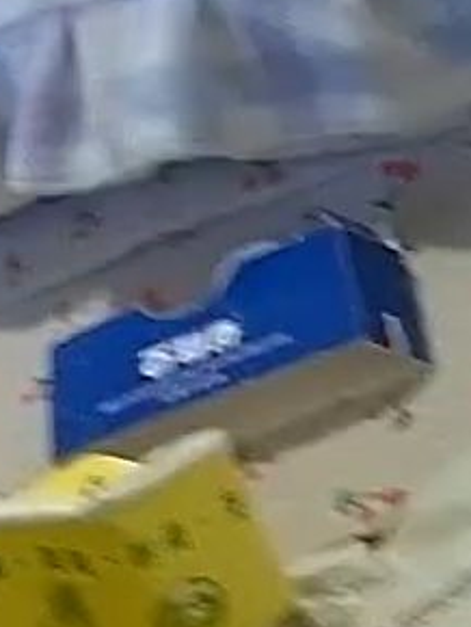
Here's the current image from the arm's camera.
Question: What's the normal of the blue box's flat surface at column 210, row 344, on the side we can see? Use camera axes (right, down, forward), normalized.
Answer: (-0.40, -0.66, -0.64)

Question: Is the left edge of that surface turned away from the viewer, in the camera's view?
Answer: Yes.

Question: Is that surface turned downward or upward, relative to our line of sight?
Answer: Upward.

